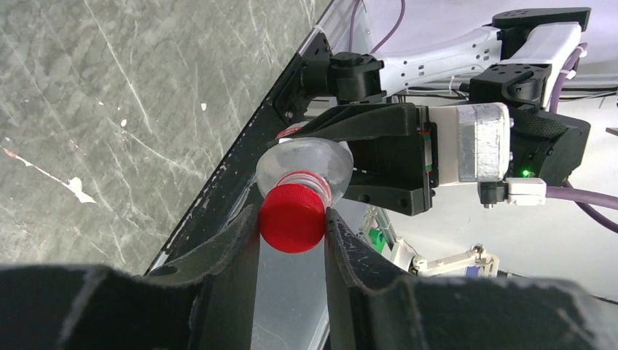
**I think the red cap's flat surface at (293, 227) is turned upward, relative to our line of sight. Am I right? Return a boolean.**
False

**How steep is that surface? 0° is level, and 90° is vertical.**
55 degrees.

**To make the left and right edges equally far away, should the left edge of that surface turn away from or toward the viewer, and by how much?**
Turn it toward the viewer by 3 degrees.

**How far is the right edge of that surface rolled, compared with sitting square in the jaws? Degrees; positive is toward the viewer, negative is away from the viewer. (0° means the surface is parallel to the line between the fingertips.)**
0

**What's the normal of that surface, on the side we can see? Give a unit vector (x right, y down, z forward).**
(-0.01, 0.25, -0.97)

